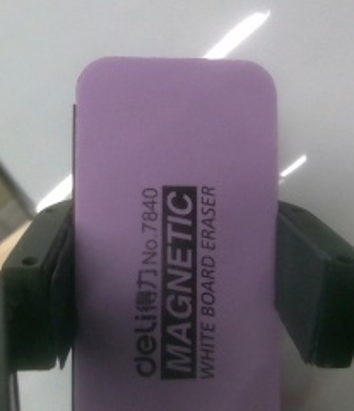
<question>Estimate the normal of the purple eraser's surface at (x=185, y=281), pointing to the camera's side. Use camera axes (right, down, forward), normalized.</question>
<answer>x=0.07, y=0.01, z=-1.00</answer>
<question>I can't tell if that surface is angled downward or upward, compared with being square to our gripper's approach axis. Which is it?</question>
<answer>up</answer>
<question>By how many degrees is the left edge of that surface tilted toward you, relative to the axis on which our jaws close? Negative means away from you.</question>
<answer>-3</answer>
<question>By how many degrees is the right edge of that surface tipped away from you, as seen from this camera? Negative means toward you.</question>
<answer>5</answer>
